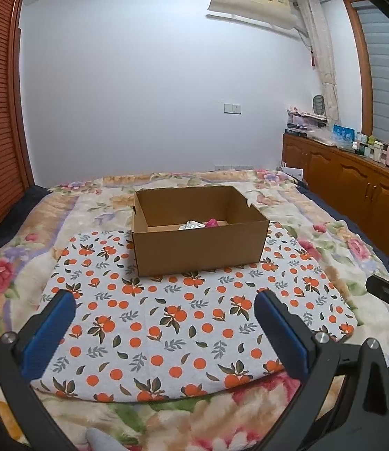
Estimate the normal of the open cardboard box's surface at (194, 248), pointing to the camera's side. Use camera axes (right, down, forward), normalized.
x=0.23, y=0.52, z=-0.82
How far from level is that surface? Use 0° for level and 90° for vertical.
88 degrees
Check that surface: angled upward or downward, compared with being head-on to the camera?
downward
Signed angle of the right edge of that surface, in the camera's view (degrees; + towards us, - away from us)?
-17
